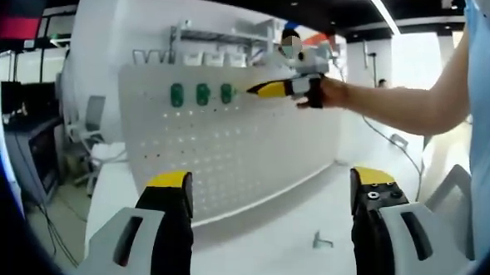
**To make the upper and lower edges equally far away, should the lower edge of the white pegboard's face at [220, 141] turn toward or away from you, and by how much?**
turn it 18 deg toward me

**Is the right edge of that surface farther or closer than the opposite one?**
farther

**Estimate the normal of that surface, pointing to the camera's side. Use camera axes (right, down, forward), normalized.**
(0.53, 0.25, -0.81)

